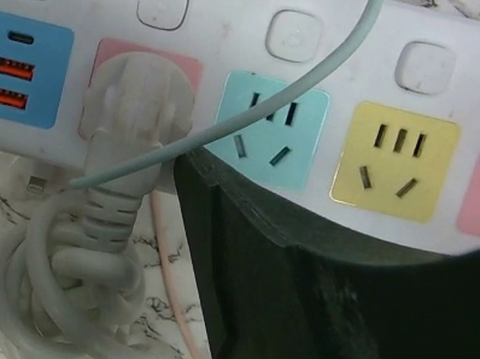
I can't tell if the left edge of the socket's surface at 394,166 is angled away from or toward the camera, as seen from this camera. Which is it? toward
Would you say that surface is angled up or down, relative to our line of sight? down
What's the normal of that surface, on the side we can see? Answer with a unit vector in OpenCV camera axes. x=0.22, y=0.29, z=-0.93
